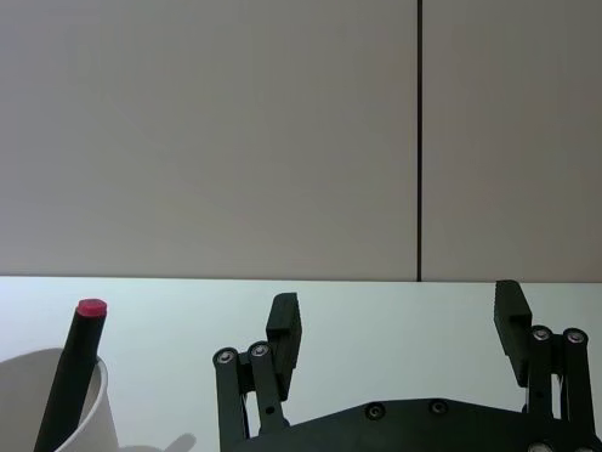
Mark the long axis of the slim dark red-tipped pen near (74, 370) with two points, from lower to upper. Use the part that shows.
(50, 451) and (94, 299)
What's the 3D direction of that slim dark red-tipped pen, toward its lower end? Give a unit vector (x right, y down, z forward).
x=-0.24, y=0.97, z=0.10
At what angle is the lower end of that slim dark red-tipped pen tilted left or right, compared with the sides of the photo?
16 degrees left
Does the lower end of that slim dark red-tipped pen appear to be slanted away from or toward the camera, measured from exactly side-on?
away
